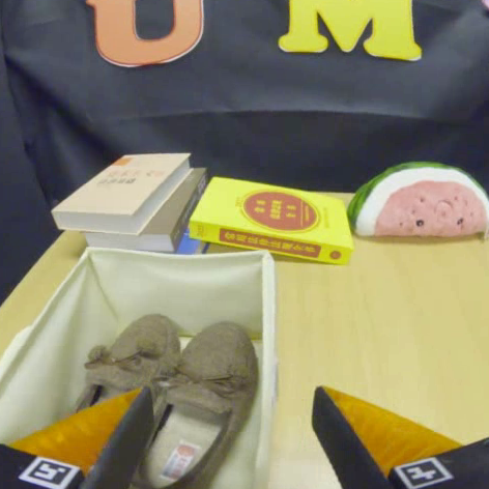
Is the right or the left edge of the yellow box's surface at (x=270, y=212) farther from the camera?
The right edge.

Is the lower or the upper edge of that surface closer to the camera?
The lower edge.

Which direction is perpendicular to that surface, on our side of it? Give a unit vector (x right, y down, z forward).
[0.16, -0.75, -0.64]

